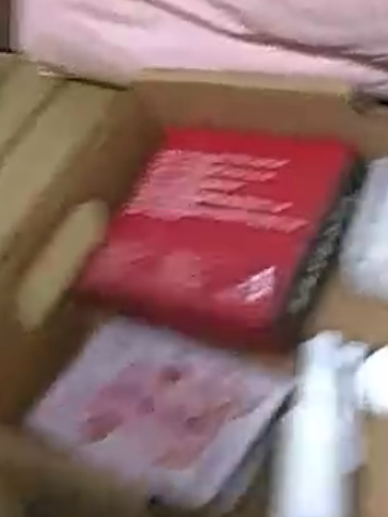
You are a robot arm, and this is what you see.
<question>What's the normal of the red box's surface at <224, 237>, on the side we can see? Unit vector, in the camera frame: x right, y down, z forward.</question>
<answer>x=-0.34, y=-0.59, z=-0.73</answer>
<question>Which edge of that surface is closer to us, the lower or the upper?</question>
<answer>lower</answer>
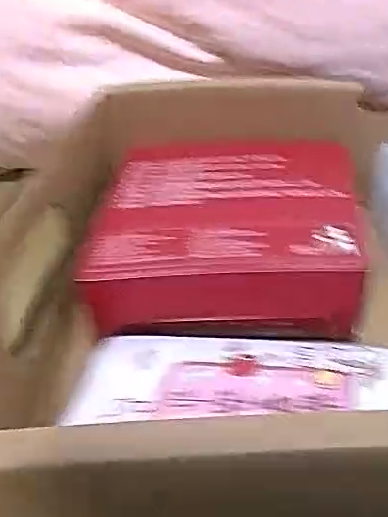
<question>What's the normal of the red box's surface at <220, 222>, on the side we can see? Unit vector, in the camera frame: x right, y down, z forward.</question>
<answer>x=-0.08, y=-0.81, z=-0.58</answer>
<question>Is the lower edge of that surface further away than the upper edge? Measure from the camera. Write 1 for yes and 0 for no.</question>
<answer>0</answer>
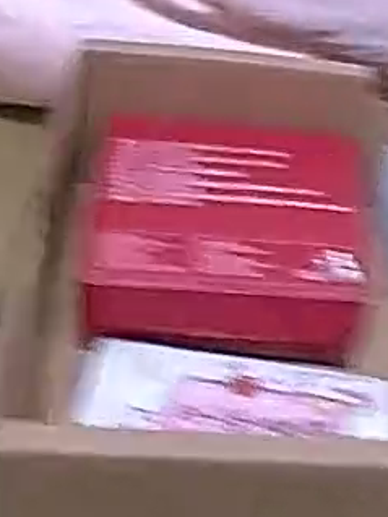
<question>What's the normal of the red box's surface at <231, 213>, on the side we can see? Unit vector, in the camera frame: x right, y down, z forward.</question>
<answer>x=0.08, y=-0.76, z=-0.65</answer>
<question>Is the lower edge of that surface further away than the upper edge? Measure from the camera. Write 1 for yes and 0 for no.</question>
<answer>0</answer>
